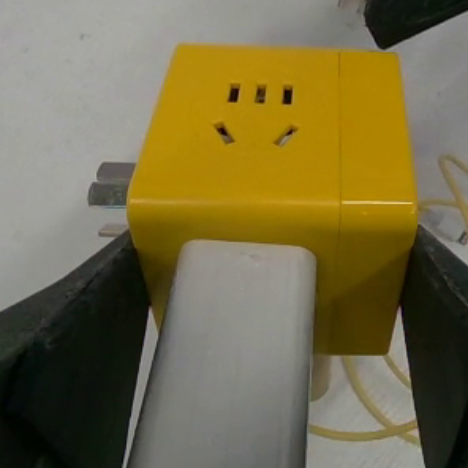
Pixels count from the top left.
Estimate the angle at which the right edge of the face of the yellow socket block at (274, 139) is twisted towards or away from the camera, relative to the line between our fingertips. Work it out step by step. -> Normal (right, down, forward): (-0.07, -0.59, -0.80)
Line between the fingertips: (0.99, 0.01, -0.11)
Result: away from the camera by 1°
